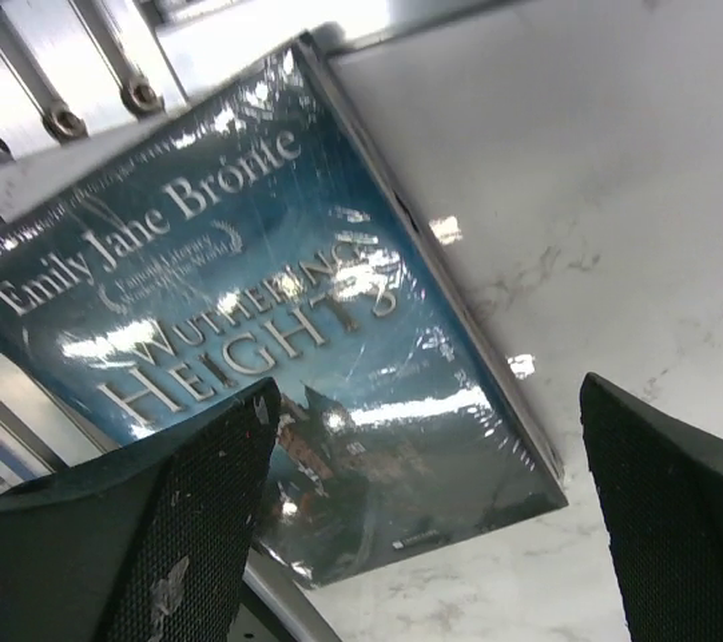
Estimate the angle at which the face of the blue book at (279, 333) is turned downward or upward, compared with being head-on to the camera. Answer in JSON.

{"direction": "down", "degrees": 36}

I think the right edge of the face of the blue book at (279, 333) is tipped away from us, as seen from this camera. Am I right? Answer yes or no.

no

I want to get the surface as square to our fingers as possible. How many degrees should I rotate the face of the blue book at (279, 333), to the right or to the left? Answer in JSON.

{"turn": "left", "degrees": 3}

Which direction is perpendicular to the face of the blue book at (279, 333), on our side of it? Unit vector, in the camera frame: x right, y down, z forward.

(-0.07, 0.56, -0.83)

